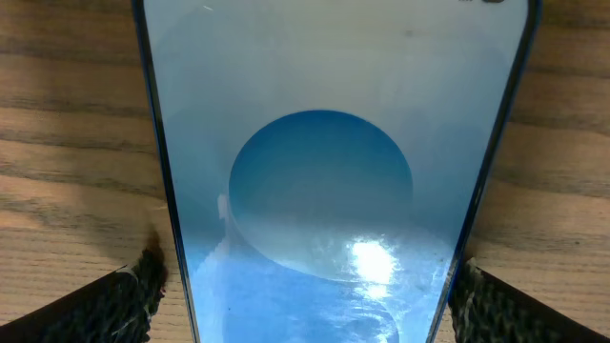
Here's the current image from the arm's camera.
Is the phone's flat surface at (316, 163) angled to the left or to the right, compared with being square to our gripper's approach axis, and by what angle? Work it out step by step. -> Normal (right, down, forward): (-0.03, 0.41, -0.91)
Fingers: (0.01, -0.44, 0.90)
Result: to the left by 1°
